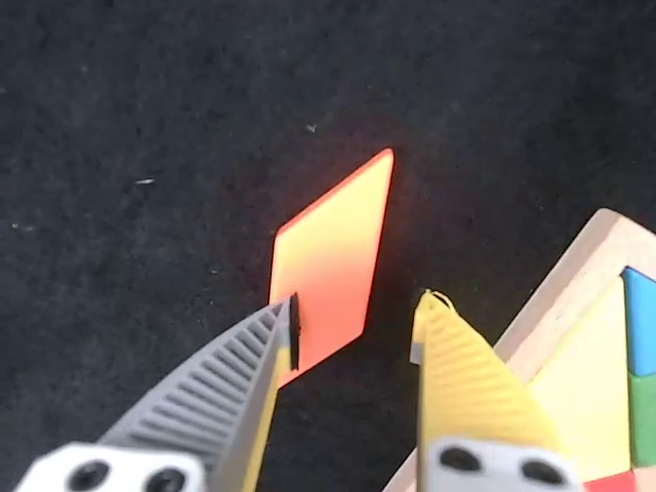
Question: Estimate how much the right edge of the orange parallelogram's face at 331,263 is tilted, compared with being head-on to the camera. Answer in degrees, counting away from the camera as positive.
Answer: 5

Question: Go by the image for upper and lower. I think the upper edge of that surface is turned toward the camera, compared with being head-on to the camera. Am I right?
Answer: yes

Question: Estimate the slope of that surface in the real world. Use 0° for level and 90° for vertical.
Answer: 2°

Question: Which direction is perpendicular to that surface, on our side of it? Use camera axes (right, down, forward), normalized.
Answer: (0.07, 0.37, -0.93)

